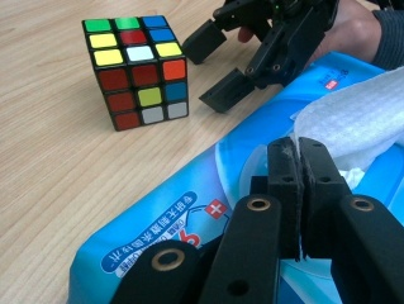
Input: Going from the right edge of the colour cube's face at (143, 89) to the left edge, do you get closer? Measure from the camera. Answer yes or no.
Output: yes
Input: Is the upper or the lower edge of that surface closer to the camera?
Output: upper
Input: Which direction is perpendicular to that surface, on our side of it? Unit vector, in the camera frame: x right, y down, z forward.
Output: (0.33, 0.74, -0.58)
